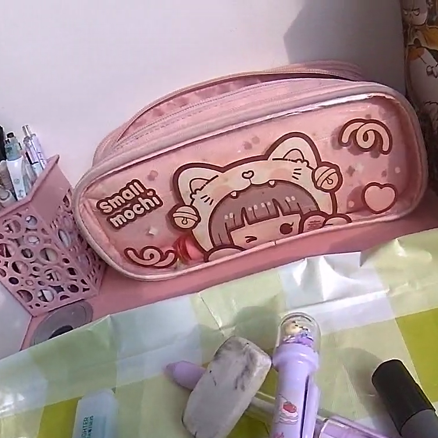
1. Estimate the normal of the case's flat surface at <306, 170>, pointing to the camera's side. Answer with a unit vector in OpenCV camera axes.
(0.11, 0.44, -0.89)
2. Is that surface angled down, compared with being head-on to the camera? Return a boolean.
true
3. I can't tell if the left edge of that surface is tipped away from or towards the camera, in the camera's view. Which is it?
towards
